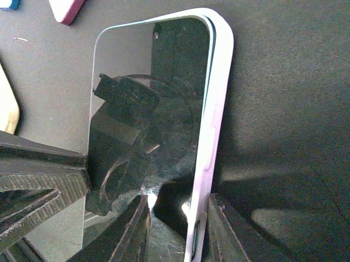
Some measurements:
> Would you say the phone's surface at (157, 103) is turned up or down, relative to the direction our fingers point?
Up.
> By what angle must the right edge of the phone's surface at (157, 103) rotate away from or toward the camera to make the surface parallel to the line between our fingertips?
Turn it 34° away from the camera.
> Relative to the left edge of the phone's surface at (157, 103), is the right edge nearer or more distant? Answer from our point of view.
Nearer.
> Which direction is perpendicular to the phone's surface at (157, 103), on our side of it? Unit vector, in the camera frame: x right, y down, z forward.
x=-0.57, y=0.02, z=-0.82
